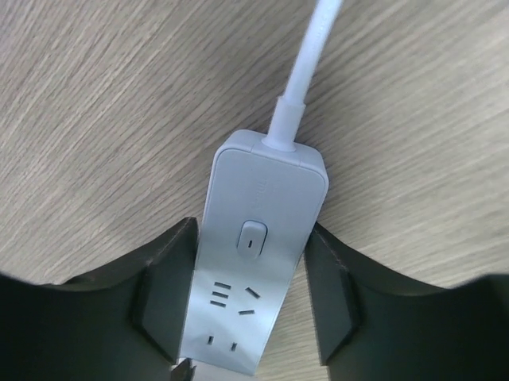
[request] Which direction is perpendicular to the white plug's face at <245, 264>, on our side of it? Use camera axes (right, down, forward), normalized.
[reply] [-0.13, 0.42, -0.90]
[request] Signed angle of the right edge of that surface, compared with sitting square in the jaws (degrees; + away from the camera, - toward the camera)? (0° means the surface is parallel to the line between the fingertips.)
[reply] -7
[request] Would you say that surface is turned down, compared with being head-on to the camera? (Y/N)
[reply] Y
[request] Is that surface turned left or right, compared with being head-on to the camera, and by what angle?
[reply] Left by 11 degrees
